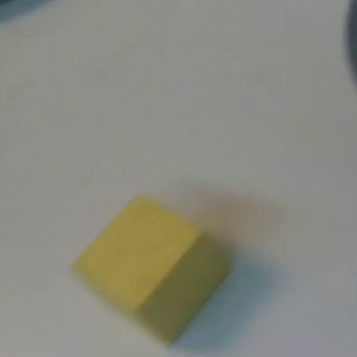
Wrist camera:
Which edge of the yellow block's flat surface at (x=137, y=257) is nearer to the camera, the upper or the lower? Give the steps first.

Normal (right, down, forward): x=-0.36, y=-0.51, z=-0.78
Result: Lower

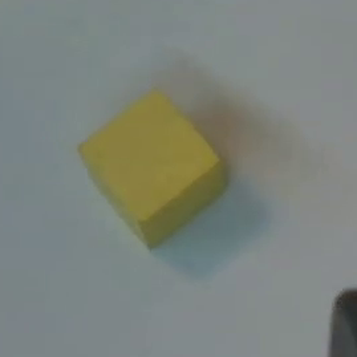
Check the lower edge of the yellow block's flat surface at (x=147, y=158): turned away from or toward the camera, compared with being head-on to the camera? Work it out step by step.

Normal (right, down, forward): x=-0.07, y=-0.29, z=-0.95
Result: Toward

